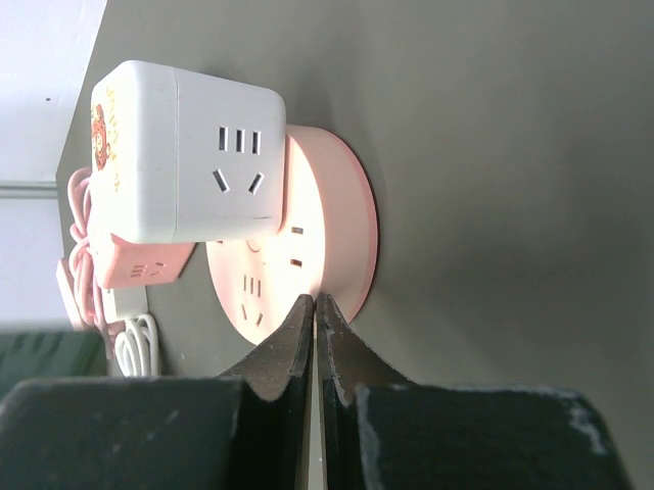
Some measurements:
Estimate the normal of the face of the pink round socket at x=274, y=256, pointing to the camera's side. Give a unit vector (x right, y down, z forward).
x=-0.76, y=0.05, z=-0.65

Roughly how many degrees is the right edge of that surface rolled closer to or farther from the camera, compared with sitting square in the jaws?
50° closer.

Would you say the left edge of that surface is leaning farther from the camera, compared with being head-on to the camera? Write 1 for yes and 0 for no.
1

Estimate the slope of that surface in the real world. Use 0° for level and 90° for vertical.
1°.

